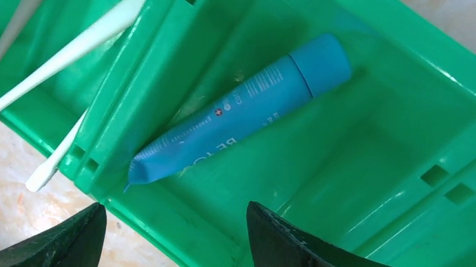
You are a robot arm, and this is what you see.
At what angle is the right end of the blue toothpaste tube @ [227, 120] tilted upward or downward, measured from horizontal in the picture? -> 30° up
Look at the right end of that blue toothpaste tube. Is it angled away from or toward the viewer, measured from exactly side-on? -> Toward
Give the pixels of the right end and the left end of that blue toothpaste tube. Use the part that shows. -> [344, 52] and [126, 179]
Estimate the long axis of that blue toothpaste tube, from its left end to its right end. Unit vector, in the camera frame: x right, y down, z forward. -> [0.86, -0.48, -0.16]
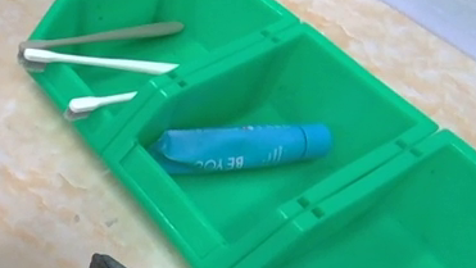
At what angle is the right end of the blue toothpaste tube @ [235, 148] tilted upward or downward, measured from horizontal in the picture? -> 6° up
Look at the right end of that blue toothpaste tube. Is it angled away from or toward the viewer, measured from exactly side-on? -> Away
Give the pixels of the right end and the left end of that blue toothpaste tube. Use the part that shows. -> [331, 139] and [150, 157]
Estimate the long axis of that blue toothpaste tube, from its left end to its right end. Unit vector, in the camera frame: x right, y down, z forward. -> [0.88, -0.07, 0.47]
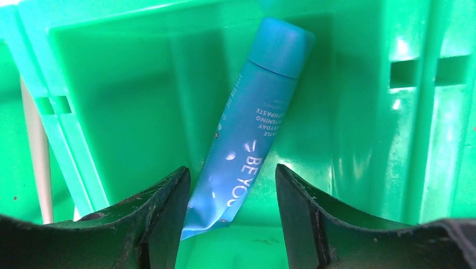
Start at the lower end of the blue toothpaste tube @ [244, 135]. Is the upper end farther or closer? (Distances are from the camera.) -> Closer
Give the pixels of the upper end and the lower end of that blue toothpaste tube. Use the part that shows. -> [289, 23] and [198, 246]
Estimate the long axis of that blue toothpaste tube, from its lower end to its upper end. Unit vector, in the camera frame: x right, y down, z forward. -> [0.33, -0.85, -0.42]
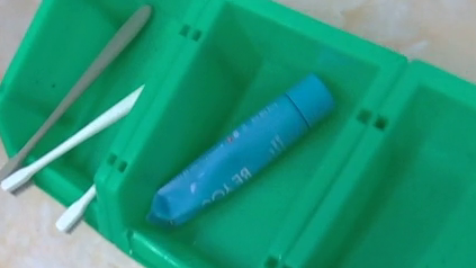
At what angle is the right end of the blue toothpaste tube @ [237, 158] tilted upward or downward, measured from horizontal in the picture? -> 37° up
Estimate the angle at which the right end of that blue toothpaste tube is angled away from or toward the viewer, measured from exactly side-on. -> 5° toward
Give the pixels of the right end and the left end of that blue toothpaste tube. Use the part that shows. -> [328, 89] and [151, 223]
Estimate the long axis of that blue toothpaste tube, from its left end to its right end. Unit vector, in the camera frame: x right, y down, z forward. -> [0.80, -0.60, -0.05]
